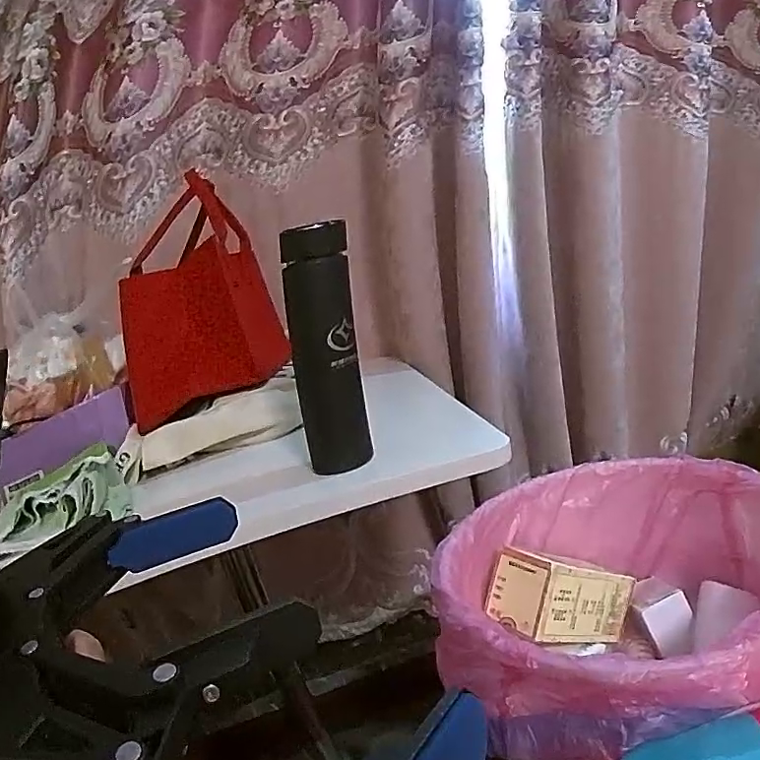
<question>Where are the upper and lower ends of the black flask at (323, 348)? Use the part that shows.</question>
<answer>(310, 224) and (345, 471)</answer>
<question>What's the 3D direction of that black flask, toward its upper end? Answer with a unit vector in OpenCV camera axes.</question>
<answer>x=-0.18, y=-0.97, z=-0.18</answer>
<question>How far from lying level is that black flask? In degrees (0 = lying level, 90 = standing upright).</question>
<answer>88°</answer>
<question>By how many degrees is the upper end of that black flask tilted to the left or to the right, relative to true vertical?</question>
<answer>2° right</answer>
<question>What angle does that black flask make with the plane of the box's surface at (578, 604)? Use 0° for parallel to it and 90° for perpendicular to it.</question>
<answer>5°</answer>
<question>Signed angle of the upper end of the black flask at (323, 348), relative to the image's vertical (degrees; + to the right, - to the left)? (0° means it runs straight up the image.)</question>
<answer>-8</answer>
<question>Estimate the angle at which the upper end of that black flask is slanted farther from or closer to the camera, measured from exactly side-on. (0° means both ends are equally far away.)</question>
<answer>7° closer</answer>
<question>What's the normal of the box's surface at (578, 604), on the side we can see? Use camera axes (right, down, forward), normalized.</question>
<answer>x=0.49, y=-0.01, z=-0.87</answer>
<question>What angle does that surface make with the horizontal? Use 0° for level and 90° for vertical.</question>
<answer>86°</answer>
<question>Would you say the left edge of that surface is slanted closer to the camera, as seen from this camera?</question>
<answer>yep</answer>
